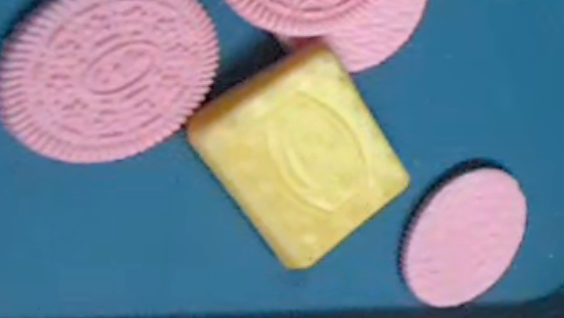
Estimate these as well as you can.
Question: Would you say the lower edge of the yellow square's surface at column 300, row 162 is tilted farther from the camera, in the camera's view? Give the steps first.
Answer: Normal (right, down, forward): x=0.54, y=0.33, z=-0.78
Result: yes

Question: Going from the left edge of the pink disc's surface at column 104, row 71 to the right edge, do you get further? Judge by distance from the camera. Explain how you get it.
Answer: Normal (right, down, forward): x=0.58, y=0.23, z=-0.78
Result: yes

